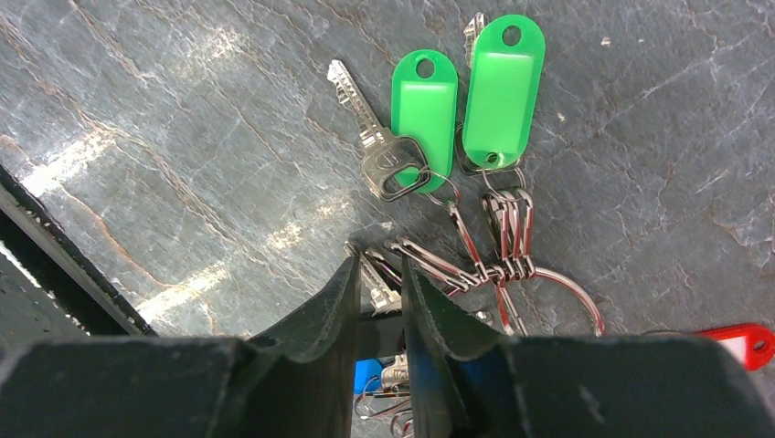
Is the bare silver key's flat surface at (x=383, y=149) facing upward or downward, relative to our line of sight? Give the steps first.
Normal (right, down, forward): x=-0.16, y=0.39, z=-0.91
Result: downward
